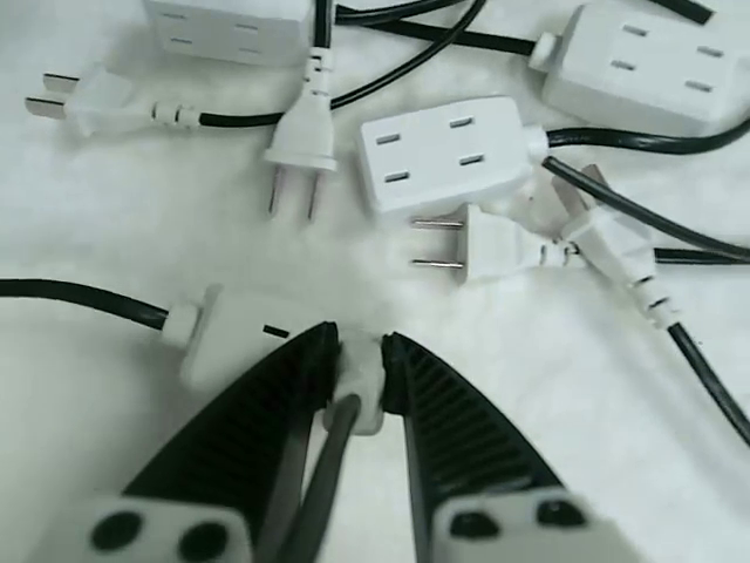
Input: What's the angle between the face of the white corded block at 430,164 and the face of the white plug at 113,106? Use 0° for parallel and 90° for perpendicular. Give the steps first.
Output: Normal (right, down, forward): x=0.01, y=-0.04, z=-1.00
Other normal: x=0.00, y=-0.06, z=-1.00
Result: 1°
